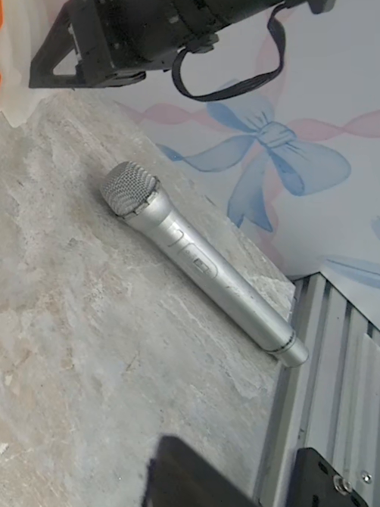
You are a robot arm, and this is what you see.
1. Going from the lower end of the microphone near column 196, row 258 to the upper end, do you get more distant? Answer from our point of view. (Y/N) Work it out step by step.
Ends: upper column 111, row 170; lower column 301, row 365
Axis, lower to upper (right, down, forward): [-0.60, -0.65, -0.46]
Result: N
